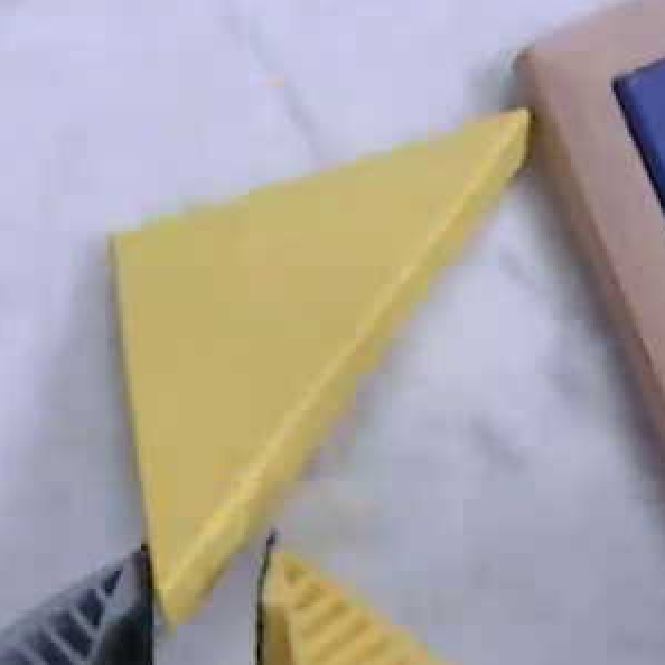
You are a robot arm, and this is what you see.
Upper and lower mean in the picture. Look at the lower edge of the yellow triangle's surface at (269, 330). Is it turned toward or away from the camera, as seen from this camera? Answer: toward the camera
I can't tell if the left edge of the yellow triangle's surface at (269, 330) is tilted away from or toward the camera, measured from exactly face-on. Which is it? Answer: away from the camera
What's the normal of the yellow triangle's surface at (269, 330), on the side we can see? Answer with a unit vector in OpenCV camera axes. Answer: x=-0.13, y=-0.56, z=-0.82
